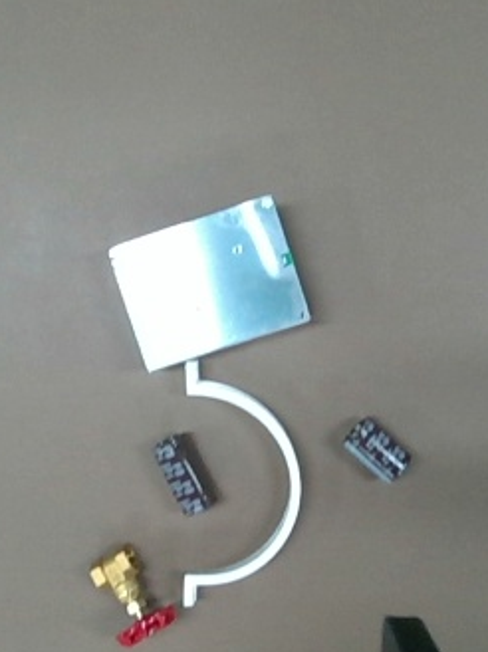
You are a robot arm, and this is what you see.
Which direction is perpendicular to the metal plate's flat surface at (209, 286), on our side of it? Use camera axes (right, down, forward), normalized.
(-0.04, 0.04, -1.00)
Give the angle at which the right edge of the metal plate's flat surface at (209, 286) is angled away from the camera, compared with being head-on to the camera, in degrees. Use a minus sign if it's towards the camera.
-5
